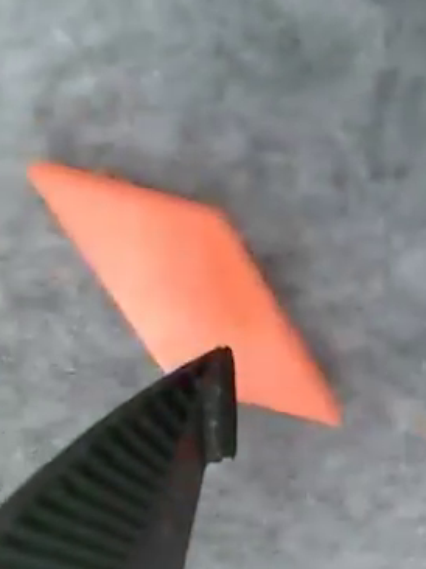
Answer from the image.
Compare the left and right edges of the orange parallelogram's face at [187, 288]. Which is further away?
The left edge

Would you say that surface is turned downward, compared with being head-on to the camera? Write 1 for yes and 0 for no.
1

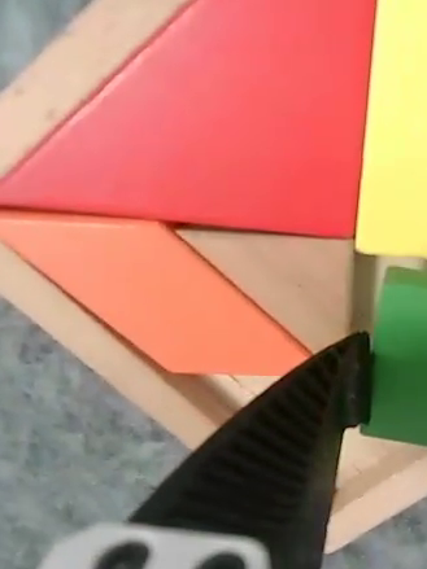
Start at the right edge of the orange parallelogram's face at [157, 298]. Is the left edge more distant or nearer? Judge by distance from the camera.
More distant

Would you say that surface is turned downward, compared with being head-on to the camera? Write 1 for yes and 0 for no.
1

